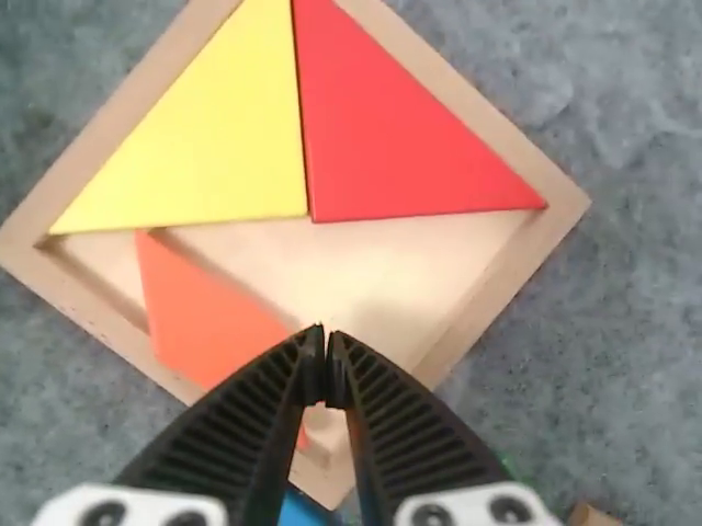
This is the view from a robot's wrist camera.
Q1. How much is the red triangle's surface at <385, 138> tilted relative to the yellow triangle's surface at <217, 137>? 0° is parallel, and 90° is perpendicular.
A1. 1°

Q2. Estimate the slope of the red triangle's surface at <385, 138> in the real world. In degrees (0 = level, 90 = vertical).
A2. 1°

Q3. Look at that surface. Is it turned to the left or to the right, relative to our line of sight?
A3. right

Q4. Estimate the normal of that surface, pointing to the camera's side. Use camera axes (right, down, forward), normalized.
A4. x=0.12, y=0.08, z=-0.99

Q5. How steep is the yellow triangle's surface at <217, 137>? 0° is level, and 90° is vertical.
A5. 0°

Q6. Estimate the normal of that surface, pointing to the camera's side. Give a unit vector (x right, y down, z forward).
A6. x=0.12, y=0.10, z=-0.99

